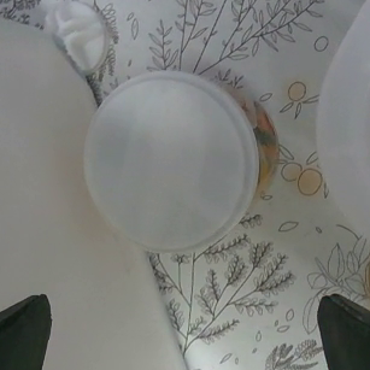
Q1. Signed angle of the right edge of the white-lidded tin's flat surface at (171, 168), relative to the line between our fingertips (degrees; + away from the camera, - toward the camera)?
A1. -16

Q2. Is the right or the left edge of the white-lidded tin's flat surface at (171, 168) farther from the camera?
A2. The left edge

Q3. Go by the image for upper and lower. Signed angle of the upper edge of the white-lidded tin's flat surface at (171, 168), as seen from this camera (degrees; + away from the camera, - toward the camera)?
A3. -3

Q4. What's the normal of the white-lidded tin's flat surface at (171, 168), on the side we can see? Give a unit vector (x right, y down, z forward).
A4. (-0.28, 0.08, -0.96)

